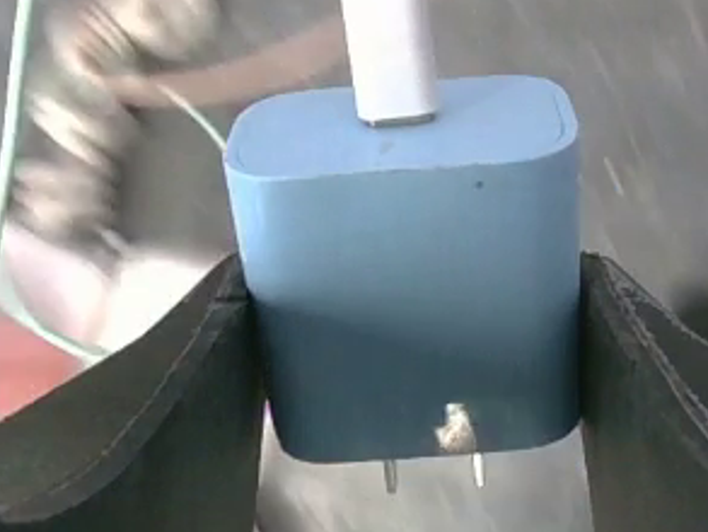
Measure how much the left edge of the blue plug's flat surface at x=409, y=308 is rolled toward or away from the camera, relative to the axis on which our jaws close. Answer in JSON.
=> {"direction": "away", "degrees": 1}
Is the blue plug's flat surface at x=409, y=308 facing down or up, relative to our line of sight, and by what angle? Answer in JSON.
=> {"direction": "down", "degrees": 33}
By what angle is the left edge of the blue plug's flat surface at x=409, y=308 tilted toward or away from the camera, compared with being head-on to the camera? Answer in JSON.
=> {"direction": "away", "degrees": 3}
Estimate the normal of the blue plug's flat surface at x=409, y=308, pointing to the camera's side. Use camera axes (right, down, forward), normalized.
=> [-0.09, 0.51, -0.86]
